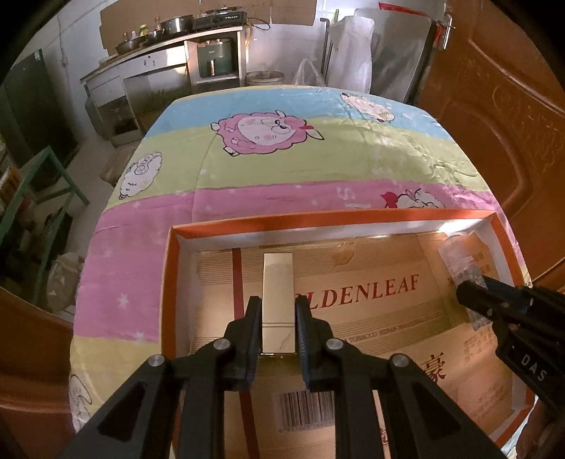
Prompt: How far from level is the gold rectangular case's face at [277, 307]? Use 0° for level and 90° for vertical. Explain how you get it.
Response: Normal (right, down, forward): [-0.02, -0.63, -0.78]
Up: [0.02, -0.56, -0.83]
Result: 5 degrees

